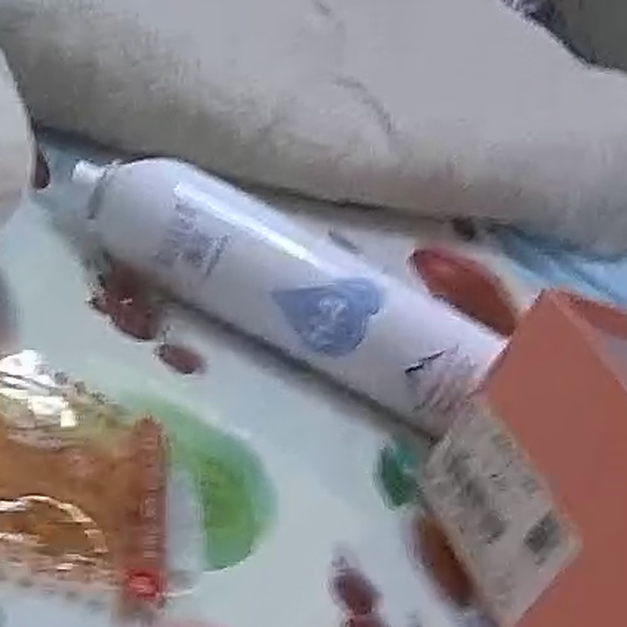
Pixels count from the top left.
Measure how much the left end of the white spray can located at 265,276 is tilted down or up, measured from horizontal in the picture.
up by 28°
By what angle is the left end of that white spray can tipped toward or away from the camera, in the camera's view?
toward the camera by 5°
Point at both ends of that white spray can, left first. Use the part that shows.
47,166 and 477,396
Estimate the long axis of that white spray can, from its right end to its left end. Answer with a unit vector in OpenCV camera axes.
[-0.88, -0.46, -0.14]
